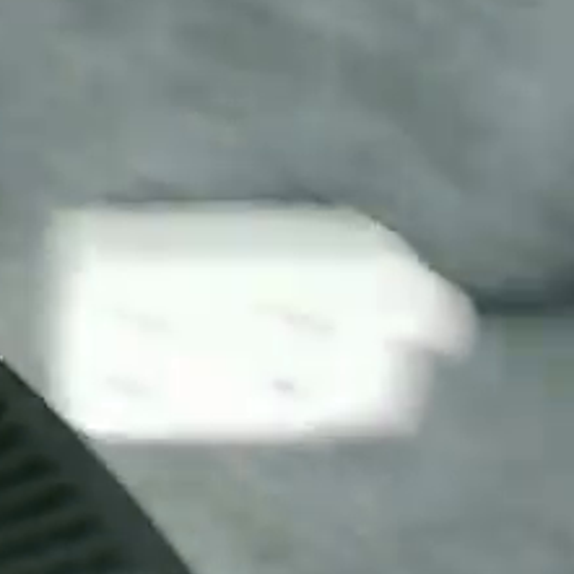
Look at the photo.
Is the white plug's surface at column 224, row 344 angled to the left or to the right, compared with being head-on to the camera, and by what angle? Right by 19°.
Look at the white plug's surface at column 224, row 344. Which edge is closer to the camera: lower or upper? Upper.
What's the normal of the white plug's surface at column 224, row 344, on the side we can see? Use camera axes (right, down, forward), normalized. [0.33, 0.45, -0.83]
